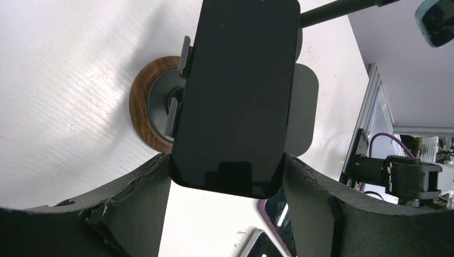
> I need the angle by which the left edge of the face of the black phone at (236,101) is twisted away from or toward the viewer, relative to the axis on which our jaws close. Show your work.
Normal (right, down, forward): [-0.07, -0.21, -0.98]
Line between the fingertips: [1.00, 0.00, -0.02]
Result: away from the viewer by 3 degrees
